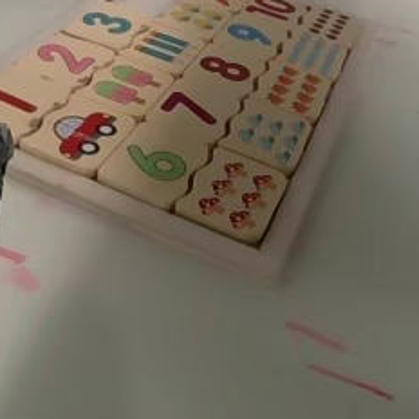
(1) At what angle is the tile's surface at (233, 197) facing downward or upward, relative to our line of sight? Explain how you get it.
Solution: Normal (right, down, forward): [0.23, -0.72, -0.66]
Result: Upward by 49 degrees
